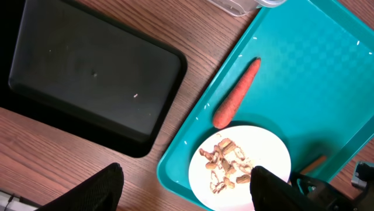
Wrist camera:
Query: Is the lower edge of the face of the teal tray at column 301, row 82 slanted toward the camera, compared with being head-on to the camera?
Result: no
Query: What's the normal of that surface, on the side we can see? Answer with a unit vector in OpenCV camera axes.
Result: (0.02, 0.27, -0.96)
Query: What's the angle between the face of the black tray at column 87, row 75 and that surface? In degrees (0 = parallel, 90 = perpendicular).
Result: 0 degrees
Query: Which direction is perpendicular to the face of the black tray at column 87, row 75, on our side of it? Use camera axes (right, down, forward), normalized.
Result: (0.02, 0.26, -0.96)
